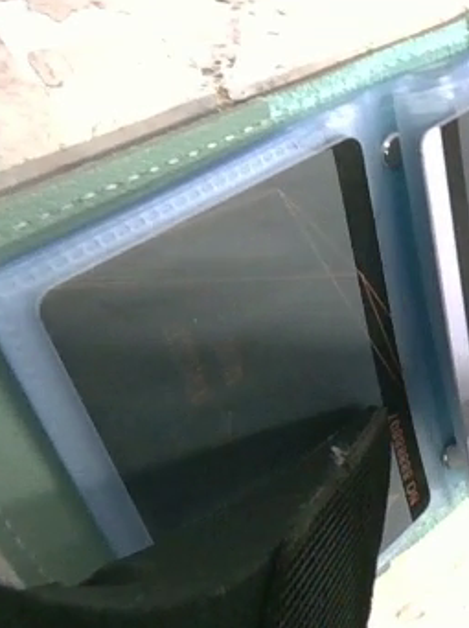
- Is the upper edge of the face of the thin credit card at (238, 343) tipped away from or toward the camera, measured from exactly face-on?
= Toward.
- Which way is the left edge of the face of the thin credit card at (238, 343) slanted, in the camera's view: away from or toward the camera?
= Toward.
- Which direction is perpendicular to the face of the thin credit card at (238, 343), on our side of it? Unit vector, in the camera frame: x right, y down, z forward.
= (0.52, 0.26, -0.81)
